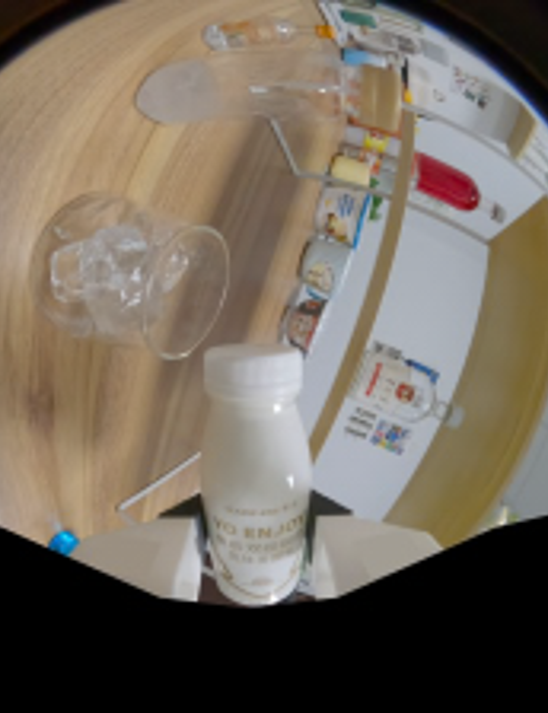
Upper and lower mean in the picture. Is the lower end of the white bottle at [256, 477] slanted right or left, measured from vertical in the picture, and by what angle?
Right by 1°.
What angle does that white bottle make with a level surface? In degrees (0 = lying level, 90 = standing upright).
21°.
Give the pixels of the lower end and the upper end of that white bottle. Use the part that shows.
[256, 603] and [254, 345]
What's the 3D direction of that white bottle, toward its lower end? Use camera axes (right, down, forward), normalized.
(0.01, 1.00, 0.06)
